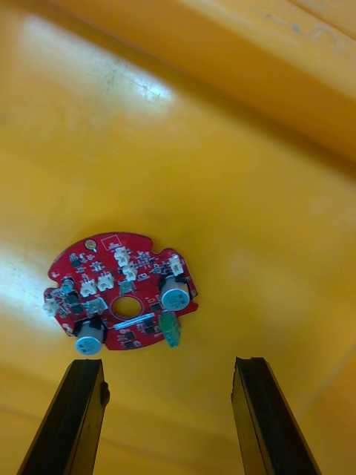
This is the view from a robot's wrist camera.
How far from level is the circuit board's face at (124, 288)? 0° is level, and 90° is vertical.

5 degrees

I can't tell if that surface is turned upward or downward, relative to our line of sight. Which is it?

Downward

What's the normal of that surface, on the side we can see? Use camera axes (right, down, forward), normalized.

[0.06, 0.40, -0.91]

